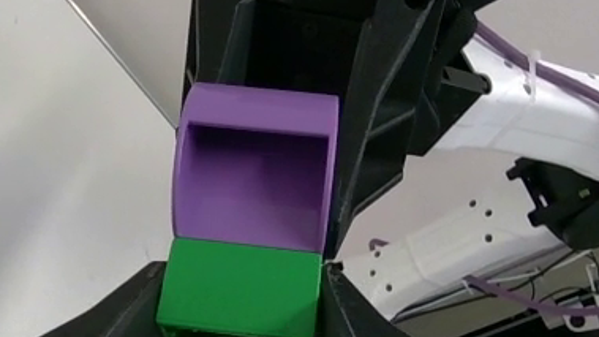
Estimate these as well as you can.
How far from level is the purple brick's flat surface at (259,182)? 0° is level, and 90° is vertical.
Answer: 63°
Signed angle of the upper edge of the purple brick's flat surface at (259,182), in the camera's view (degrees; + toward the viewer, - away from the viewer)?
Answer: -16
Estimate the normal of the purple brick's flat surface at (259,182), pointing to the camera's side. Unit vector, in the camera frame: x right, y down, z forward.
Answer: [0.02, -0.30, -0.95]
